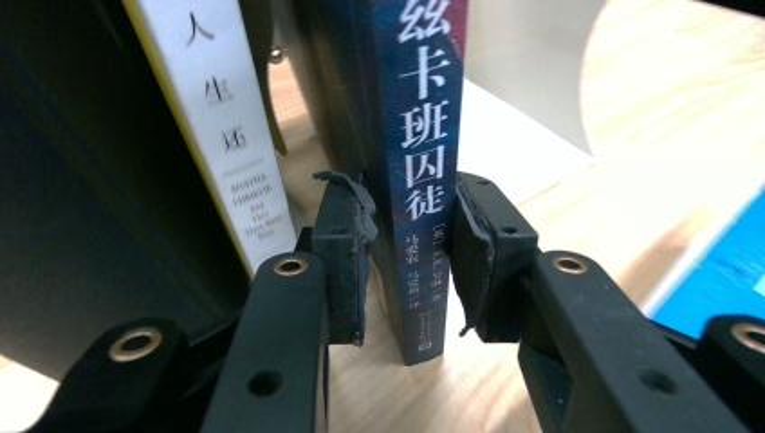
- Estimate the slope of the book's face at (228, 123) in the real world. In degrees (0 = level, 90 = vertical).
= 88°
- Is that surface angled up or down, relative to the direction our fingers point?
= down
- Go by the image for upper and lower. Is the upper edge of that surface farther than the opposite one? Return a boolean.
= false
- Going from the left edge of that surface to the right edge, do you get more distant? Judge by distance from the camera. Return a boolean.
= true
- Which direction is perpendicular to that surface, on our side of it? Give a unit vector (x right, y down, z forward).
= [0.54, 0.59, -0.60]
